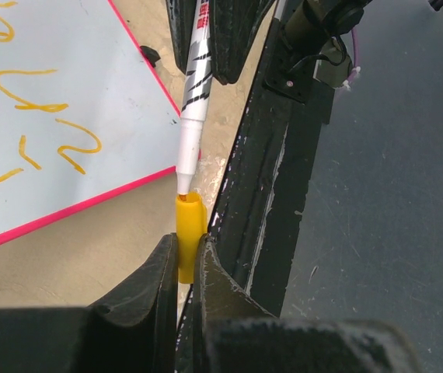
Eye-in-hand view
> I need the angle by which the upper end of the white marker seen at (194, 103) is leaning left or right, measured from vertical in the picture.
7° right.
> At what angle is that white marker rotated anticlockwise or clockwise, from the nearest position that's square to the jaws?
8° clockwise.
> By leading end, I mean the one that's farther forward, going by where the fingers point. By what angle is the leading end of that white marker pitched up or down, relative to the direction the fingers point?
56° up.
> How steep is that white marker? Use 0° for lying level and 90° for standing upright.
30°.
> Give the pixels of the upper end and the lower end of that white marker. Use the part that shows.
(206, 0) and (183, 195)
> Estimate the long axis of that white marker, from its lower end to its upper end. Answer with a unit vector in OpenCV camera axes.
[0.14, -0.97, -0.22]
